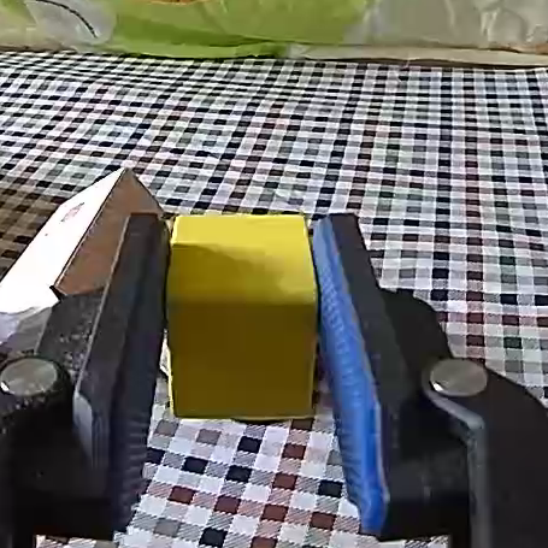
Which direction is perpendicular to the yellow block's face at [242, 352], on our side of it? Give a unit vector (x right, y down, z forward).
[-0.01, 0.63, -0.78]
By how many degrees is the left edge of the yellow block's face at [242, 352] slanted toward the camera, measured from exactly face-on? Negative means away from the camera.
-4
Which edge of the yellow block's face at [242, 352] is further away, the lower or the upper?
The lower edge.
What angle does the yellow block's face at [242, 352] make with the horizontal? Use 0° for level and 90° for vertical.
89 deg.
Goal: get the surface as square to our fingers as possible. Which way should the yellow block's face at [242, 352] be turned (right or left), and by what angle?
Turn it right by 3 deg.
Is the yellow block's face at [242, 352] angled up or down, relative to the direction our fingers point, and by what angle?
Down by 6 deg.
